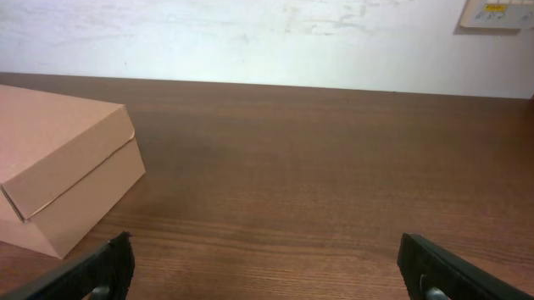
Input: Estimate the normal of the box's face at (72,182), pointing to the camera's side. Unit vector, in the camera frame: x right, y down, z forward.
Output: x=0.97, y=0.20, z=-0.17
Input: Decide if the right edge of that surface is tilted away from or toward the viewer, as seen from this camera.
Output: Away
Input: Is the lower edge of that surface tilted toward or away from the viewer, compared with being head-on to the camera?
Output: Away
